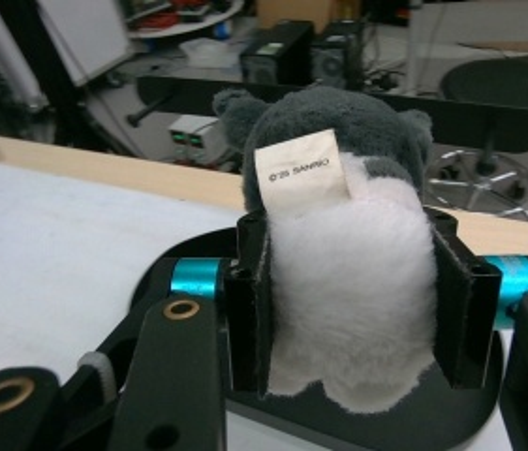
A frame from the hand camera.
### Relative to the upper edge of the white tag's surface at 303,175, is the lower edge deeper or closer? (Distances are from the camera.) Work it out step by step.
Normal (right, down, forward): (-0.36, -0.21, -0.91)
Result: Closer

